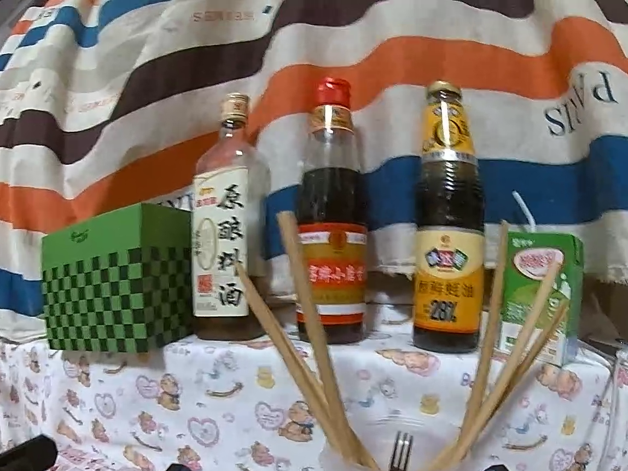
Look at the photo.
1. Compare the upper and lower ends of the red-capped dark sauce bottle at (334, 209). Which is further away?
the upper end
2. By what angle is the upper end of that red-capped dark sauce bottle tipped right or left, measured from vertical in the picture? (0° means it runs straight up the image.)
3° left
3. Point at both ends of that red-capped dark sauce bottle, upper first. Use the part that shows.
(328, 77) and (341, 343)
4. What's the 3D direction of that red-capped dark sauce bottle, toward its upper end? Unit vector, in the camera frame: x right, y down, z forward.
x=-0.04, y=-0.98, z=0.21
